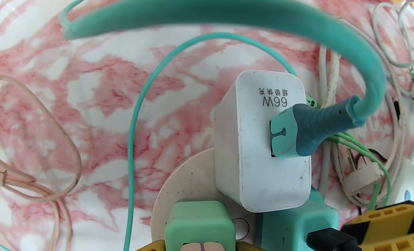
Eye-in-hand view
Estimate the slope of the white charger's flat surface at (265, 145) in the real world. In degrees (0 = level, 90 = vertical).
0 deg
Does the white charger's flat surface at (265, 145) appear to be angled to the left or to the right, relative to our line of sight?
Right
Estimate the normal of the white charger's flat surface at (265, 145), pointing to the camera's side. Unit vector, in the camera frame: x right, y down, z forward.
x=0.13, y=-0.14, z=-0.98
